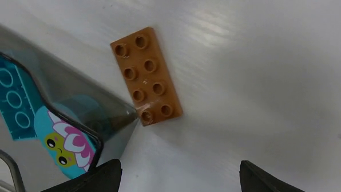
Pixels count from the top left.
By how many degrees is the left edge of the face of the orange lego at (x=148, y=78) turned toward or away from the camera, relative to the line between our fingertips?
8 degrees away
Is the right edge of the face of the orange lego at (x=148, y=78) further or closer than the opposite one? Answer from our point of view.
closer
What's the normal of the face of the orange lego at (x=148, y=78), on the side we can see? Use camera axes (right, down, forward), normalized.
x=-0.22, y=0.13, z=-0.97
